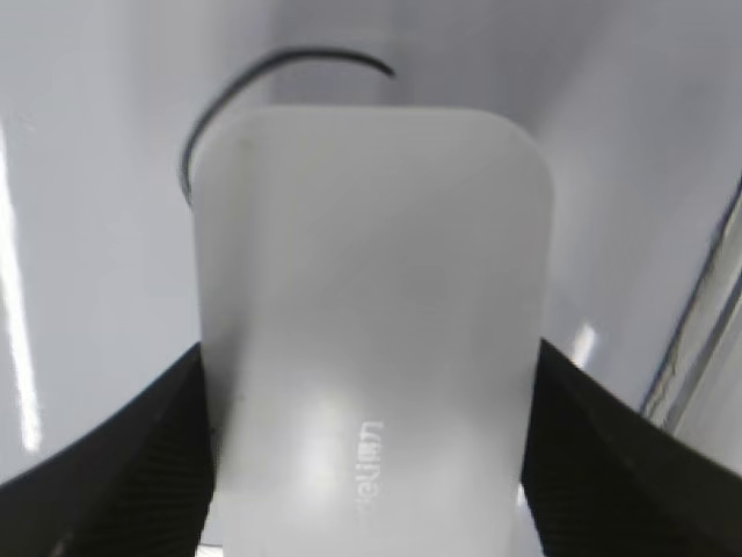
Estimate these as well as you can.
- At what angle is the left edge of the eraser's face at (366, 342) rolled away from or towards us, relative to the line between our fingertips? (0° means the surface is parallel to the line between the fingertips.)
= 1 degree away
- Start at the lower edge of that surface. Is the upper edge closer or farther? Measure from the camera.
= closer
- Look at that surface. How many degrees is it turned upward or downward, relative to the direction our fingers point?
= 7 degrees up
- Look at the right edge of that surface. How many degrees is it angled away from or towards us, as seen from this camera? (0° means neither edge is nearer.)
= 0 degrees
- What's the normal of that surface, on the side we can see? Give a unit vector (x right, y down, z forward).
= [0.01, 0.33, -0.94]
